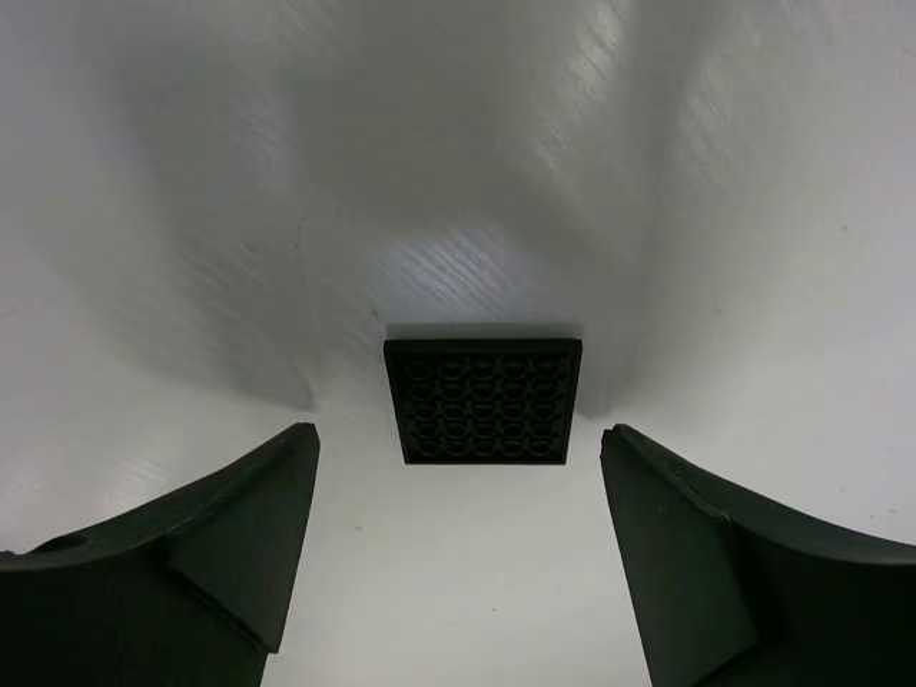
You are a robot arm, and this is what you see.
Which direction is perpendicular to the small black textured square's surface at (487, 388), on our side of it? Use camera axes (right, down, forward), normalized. [-0.03, 0.69, -0.72]
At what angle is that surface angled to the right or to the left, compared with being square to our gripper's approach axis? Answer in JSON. {"direction": "left", "degrees": 2}
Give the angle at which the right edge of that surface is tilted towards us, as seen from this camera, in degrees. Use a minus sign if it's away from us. 0
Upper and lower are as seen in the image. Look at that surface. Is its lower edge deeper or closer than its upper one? deeper
